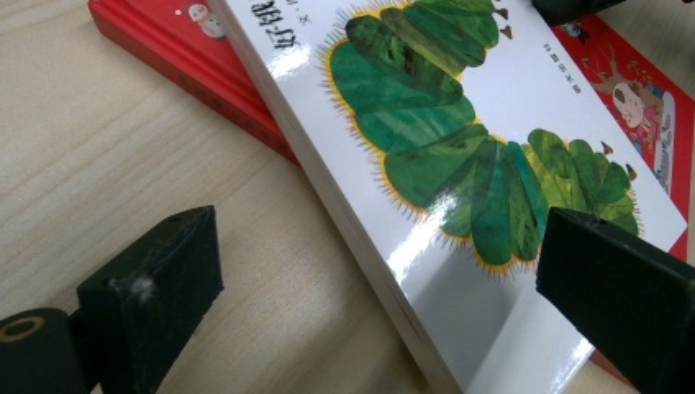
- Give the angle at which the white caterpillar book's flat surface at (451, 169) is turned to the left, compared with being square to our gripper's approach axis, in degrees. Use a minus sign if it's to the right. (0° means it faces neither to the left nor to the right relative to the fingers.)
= -23
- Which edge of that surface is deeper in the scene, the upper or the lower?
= the upper edge
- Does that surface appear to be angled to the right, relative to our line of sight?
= yep
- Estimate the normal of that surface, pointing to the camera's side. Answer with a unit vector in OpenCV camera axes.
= (0.33, -0.28, -0.90)
